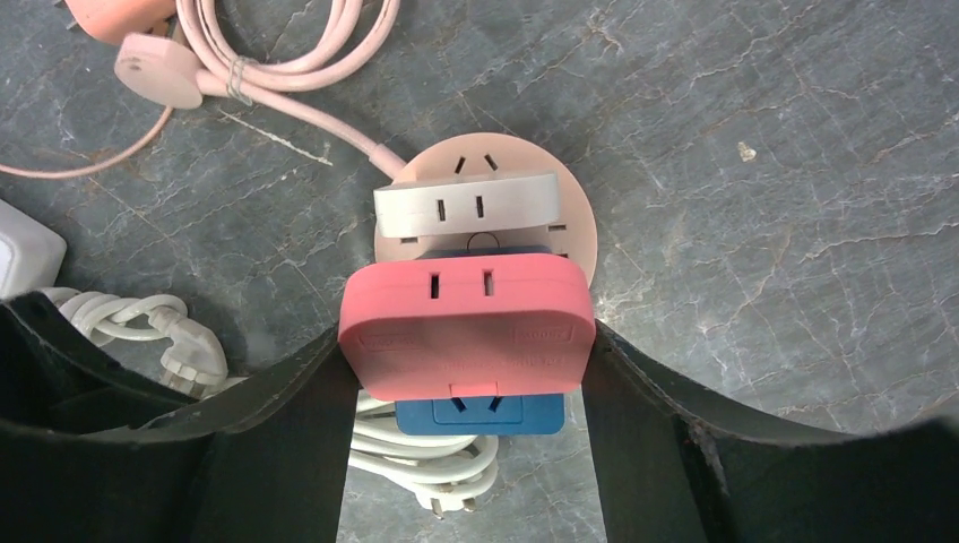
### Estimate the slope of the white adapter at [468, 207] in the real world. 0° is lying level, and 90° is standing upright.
10 deg

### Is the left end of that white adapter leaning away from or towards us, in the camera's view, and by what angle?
1 deg towards us

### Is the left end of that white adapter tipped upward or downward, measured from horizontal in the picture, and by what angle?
5 deg downward

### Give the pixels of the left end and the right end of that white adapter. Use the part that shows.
[376, 216] and [559, 199]

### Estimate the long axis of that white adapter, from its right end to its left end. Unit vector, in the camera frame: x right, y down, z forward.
x=-0.99, y=0.10, z=-0.03

